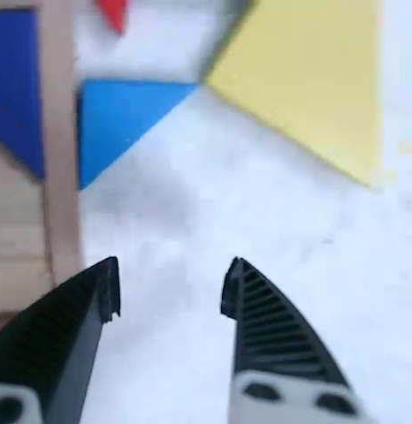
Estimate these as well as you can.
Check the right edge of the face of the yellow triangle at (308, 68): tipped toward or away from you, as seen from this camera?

away

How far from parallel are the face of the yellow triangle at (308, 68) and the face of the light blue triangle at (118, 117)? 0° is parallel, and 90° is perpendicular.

2 degrees

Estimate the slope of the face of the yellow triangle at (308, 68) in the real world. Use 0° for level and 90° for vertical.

4 degrees

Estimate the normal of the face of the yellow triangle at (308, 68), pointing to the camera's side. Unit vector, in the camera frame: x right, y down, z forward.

x=0.20, y=0.32, z=-0.93

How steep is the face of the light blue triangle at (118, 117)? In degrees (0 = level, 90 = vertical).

3 degrees

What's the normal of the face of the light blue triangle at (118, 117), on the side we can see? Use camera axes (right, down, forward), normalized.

x=0.20, y=0.35, z=-0.91

